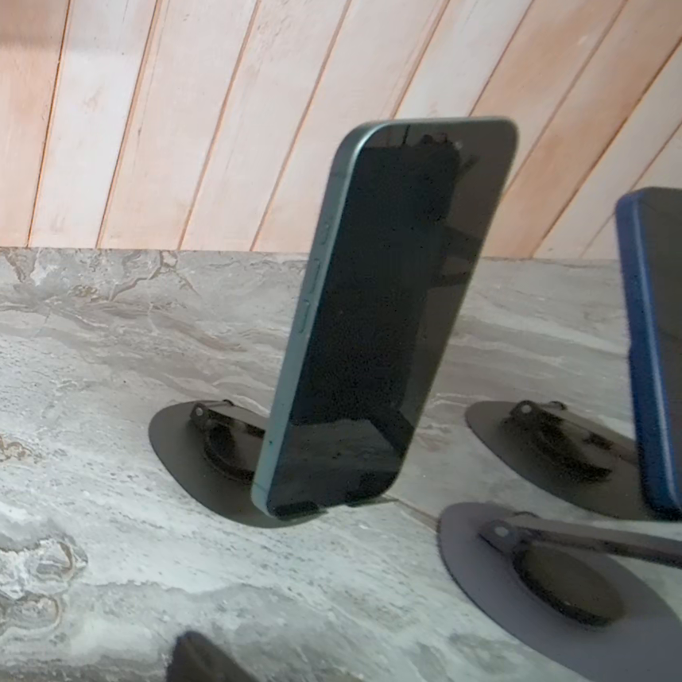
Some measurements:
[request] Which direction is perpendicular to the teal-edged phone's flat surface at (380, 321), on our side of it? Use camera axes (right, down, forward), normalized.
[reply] x=0.74, y=0.34, z=-0.58
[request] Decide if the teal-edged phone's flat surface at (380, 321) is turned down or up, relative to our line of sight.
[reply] down
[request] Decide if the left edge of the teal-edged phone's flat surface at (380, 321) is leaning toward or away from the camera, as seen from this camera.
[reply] toward the camera
